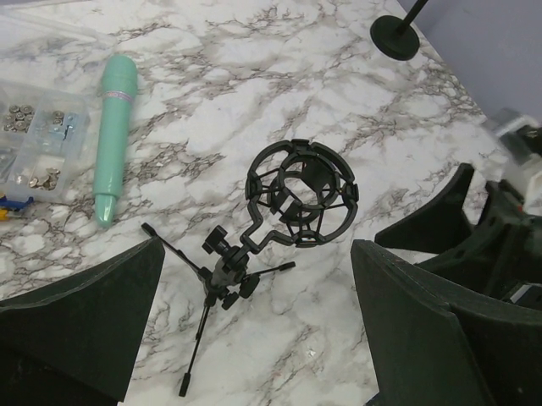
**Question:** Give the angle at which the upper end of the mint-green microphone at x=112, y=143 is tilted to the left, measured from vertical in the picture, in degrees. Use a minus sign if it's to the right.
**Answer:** -7

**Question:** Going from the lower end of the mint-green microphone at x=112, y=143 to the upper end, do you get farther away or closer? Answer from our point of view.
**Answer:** farther away

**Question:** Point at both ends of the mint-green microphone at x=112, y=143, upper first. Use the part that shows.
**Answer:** x=123, y=55 and x=102, y=227

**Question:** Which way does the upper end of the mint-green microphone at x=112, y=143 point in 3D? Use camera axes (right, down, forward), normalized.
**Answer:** (-0.04, -0.95, 0.30)

